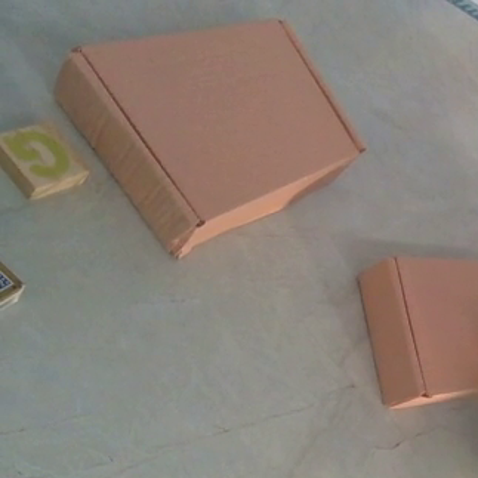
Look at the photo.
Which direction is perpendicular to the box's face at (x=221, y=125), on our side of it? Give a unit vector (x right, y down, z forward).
(0.43, -0.38, -0.82)
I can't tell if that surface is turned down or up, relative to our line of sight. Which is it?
up
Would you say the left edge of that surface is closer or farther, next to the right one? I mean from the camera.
closer
